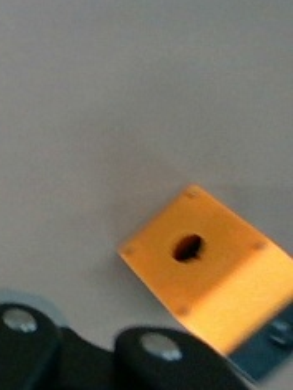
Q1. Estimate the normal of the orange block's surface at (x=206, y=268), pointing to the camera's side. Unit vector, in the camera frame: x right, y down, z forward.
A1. [-0.55, -0.54, -0.63]

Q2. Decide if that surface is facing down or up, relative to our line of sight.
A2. Up

